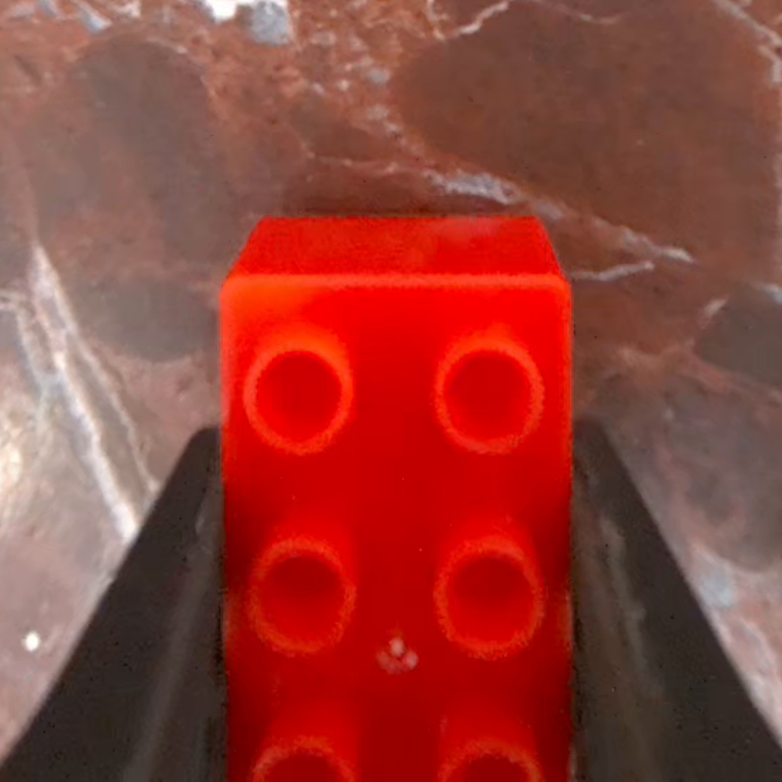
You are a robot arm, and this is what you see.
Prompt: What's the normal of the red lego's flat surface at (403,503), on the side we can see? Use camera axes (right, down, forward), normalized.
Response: [-0.02, 0.36, -0.93]

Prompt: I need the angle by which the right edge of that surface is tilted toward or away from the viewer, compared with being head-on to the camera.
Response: 0 degrees

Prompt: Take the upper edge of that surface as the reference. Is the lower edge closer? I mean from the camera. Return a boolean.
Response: False

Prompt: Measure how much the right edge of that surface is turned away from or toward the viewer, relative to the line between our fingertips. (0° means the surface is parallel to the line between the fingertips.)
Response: 1 degree toward

